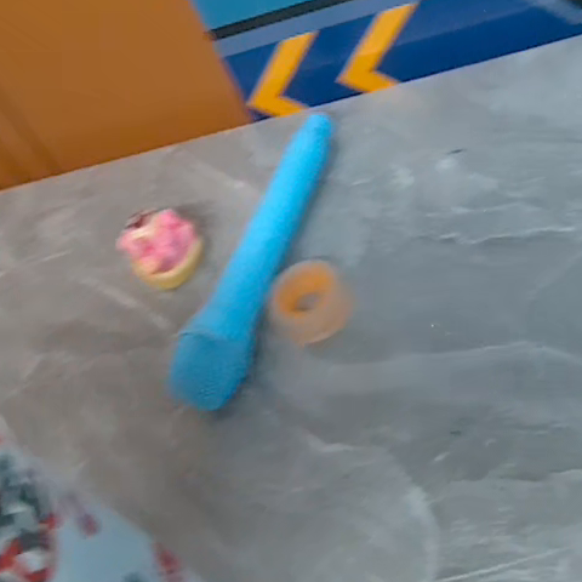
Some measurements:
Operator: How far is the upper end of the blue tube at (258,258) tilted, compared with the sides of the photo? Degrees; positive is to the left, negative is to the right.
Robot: -25
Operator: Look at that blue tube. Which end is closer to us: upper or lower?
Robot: lower
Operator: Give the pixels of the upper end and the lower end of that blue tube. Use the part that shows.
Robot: (324,113) and (190,405)
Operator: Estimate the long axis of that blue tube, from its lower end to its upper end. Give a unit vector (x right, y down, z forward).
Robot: (0.34, -0.76, 0.56)
